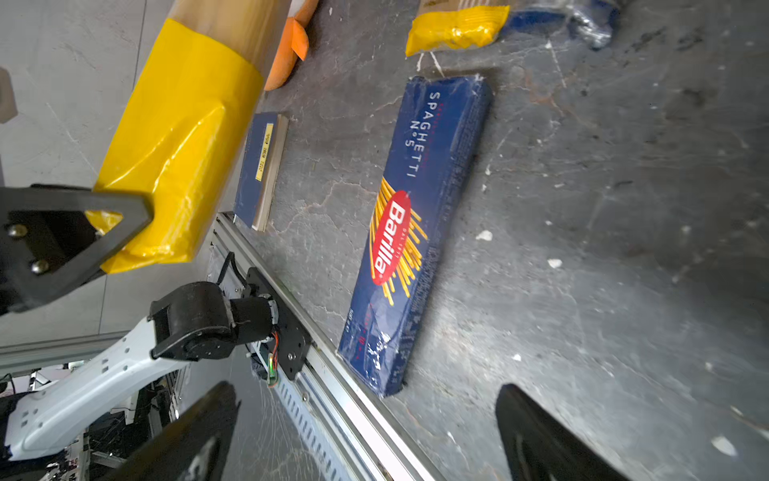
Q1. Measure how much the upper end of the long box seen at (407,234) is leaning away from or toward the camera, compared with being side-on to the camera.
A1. Toward by 6°

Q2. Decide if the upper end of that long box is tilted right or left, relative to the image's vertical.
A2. Right

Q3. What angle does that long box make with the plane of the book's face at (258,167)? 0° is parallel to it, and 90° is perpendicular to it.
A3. 0°

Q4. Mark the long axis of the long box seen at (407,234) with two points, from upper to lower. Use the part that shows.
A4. (453,69) and (363,389)

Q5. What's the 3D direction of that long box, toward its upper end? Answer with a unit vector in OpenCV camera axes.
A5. x=0.27, y=-0.95, z=-0.12

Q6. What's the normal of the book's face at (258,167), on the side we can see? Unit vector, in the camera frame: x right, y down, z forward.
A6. x=-0.64, y=-0.09, z=-0.77

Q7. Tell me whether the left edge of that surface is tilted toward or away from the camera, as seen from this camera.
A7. Away

